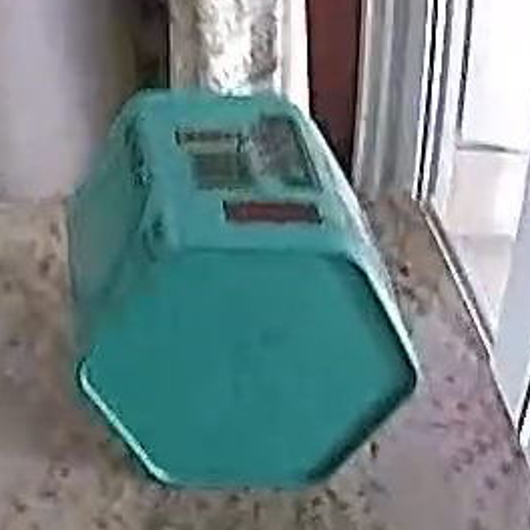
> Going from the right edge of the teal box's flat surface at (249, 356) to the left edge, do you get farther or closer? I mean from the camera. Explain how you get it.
Normal (right, down, forward): x=0.15, y=0.60, z=-0.78
Result: closer
